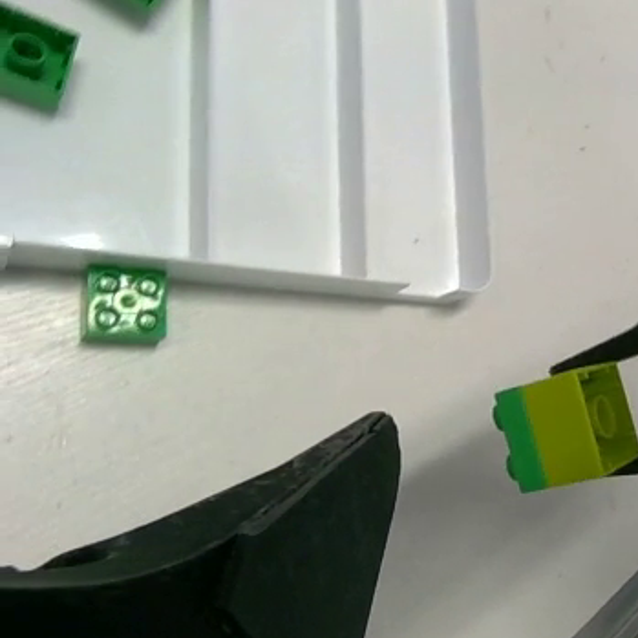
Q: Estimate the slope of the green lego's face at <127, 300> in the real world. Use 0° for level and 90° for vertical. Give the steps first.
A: Normal (right, down, forward): (0.40, -0.17, -0.90)
Up: (0.38, -0.18, -0.91)
Result: 1 degree.
